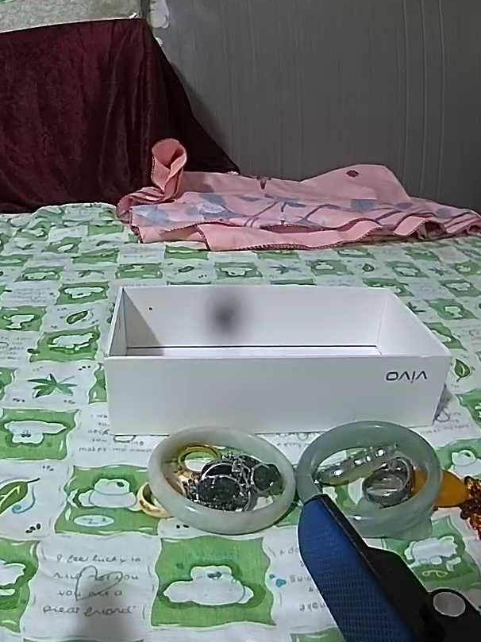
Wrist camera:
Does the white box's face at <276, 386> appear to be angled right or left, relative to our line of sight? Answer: Right.
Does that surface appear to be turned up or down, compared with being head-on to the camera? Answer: Down.
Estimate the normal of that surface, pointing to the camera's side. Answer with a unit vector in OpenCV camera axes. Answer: (0.14, 0.43, -0.89)
